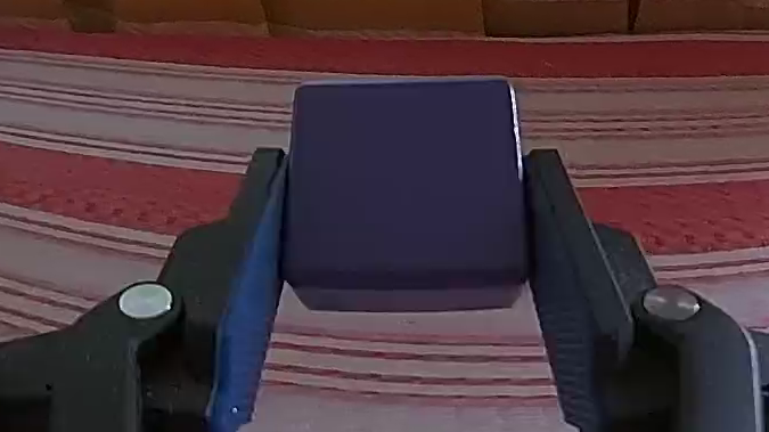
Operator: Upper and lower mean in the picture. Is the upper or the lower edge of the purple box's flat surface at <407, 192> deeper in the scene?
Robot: the upper edge
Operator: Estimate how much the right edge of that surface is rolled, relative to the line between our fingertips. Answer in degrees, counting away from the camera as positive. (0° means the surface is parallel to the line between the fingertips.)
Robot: -1
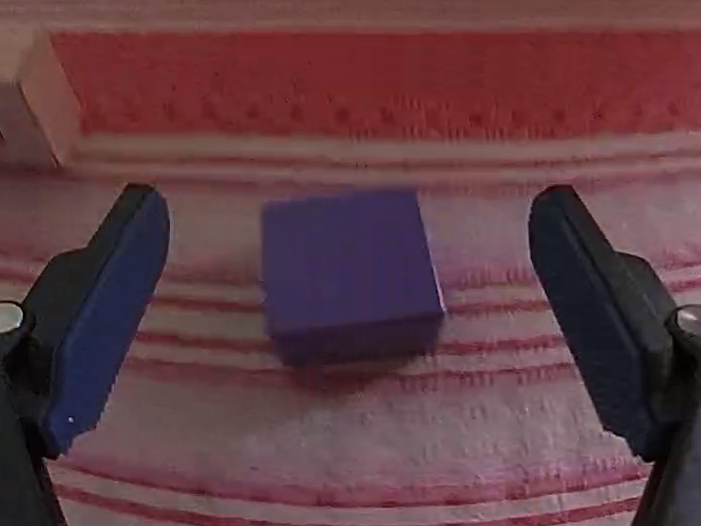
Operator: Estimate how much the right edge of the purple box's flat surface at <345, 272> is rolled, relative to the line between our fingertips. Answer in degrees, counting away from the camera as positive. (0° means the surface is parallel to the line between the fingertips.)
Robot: -2
